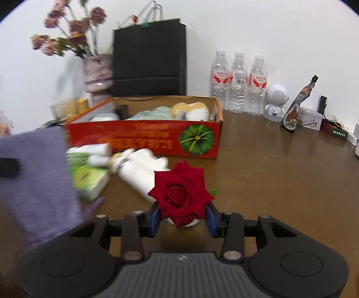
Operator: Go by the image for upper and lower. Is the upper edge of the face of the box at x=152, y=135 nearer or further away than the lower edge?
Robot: Nearer.
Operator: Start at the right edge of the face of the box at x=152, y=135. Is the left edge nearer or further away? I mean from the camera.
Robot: Further away.
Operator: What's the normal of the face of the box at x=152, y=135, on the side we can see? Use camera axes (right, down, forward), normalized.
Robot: [-0.15, 0.51, -0.85]
